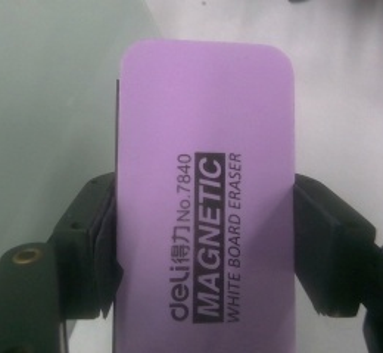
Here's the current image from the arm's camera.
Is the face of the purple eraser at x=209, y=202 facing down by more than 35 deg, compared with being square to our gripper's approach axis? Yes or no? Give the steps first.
Normal (right, down, forward): x=0.15, y=-0.06, z=-0.99
Fingers: x=-0.07, y=-0.30, z=0.95
Result: No.

